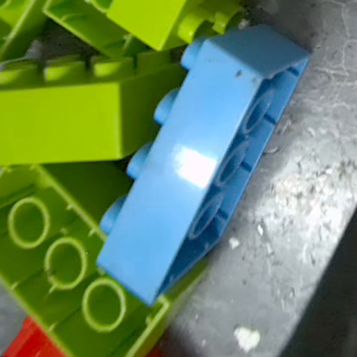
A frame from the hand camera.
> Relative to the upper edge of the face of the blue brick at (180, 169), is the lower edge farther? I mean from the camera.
yes
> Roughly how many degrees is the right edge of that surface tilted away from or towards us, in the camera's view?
35° towards us
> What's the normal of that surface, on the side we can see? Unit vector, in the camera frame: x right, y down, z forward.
x=-0.55, y=0.32, z=-0.77
